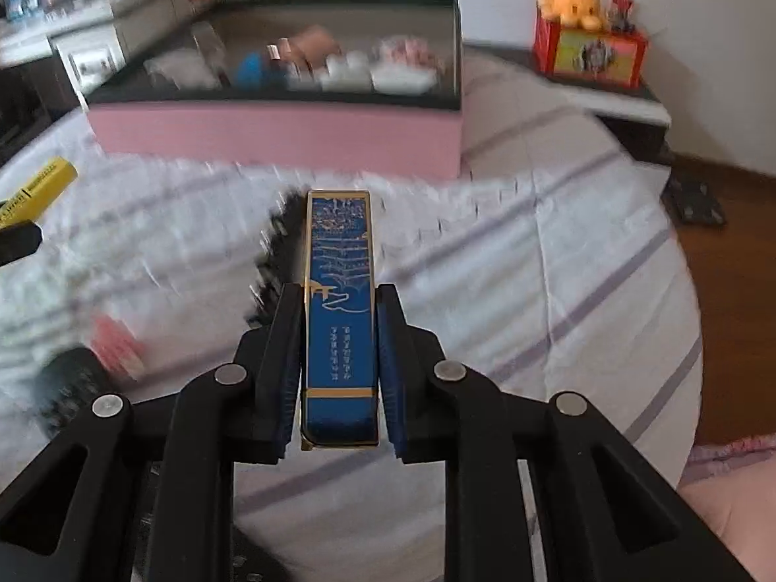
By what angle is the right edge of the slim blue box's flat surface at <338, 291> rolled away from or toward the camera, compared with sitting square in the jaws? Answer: away by 2°
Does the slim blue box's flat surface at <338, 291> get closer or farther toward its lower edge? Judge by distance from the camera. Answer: closer
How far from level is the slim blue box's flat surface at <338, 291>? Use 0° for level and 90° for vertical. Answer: 11°
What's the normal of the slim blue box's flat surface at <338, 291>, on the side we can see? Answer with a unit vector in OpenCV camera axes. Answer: (0.14, -0.46, -0.87)
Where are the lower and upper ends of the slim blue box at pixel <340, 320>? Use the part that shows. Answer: <342, 447> and <337, 191>
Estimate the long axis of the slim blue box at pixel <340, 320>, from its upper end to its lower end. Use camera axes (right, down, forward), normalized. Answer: (0.08, 0.89, -0.44)
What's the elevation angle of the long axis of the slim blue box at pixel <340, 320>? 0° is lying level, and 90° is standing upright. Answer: 9°
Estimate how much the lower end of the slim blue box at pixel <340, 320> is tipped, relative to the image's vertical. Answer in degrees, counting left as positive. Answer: -1
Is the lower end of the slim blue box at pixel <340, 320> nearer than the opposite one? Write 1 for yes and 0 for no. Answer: 1
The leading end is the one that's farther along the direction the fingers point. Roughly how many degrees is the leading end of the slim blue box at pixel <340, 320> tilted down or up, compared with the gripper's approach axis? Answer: up by 35°
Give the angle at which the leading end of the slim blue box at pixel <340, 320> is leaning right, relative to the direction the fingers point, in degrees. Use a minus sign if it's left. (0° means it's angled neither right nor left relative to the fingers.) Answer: -1
